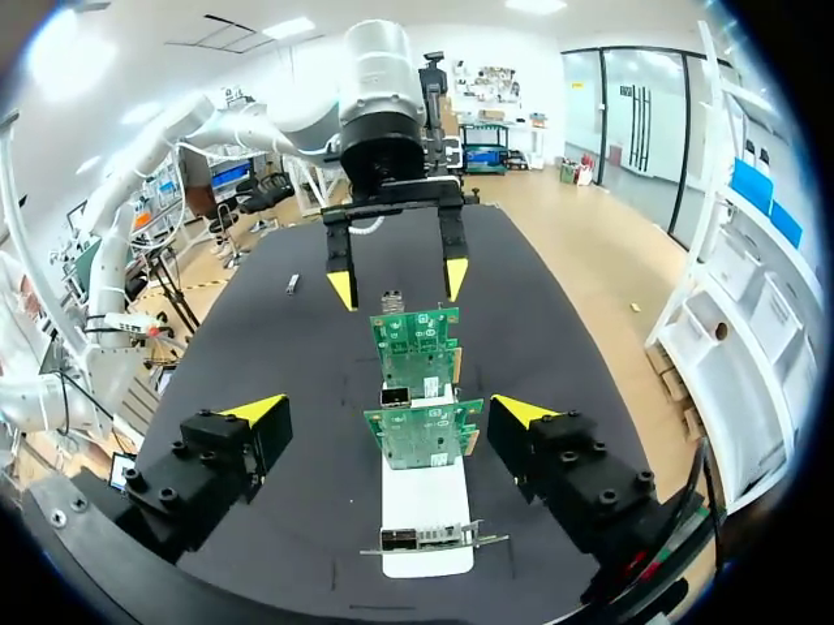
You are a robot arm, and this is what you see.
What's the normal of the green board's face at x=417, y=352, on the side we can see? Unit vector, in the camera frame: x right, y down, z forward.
x=0.12, y=0.69, z=-0.72
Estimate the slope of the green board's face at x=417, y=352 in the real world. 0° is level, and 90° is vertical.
88 deg
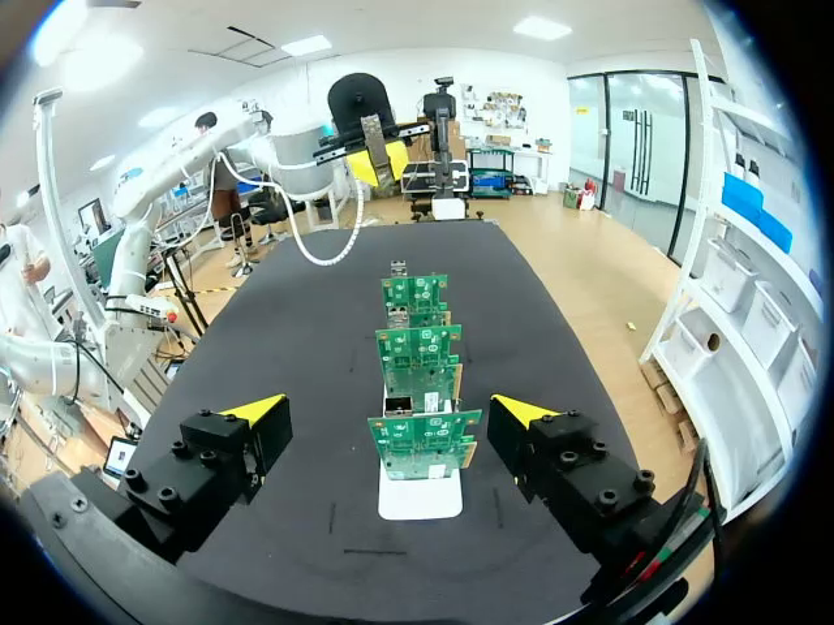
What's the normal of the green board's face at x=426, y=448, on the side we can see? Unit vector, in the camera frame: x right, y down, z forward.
x=0.04, y=0.60, z=-0.80
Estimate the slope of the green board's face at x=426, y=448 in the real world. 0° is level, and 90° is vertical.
89 deg
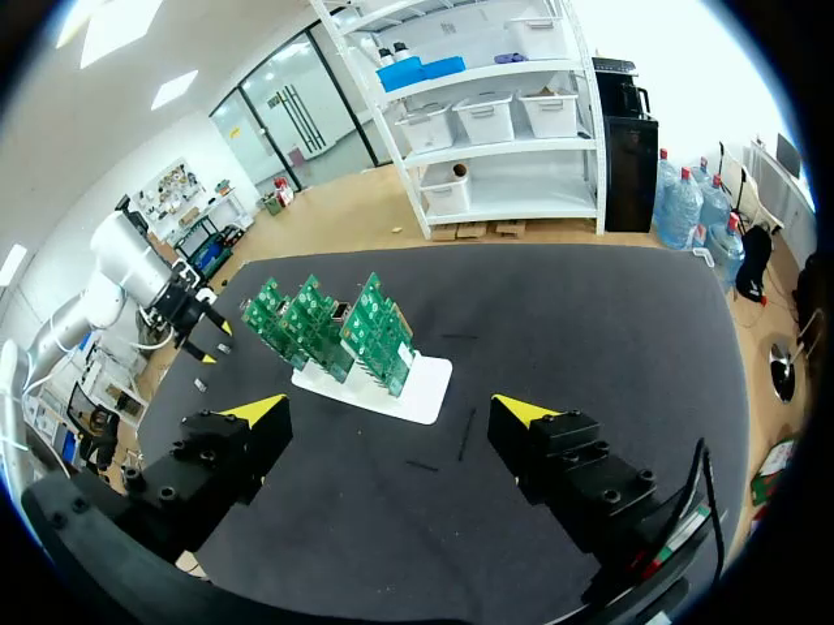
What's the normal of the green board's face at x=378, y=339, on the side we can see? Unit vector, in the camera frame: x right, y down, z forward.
x=0.89, y=0.06, z=-0.45
